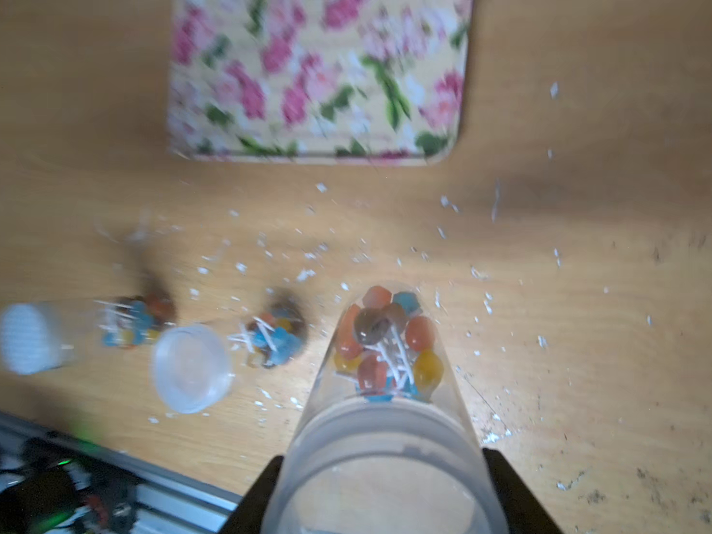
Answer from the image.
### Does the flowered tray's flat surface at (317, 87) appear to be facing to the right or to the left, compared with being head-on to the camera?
To the left

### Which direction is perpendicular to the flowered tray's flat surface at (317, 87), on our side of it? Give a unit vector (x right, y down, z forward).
x=-0.35, y=0.01, z=-0.94

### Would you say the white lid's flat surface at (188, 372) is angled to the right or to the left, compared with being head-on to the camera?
To the left

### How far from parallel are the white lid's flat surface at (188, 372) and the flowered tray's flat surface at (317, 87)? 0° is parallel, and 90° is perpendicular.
11°

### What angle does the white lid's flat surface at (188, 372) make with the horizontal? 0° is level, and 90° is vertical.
11°

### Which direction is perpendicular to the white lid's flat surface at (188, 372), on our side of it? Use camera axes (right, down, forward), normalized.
x=-0.18, y=-0.08, z=-0.98

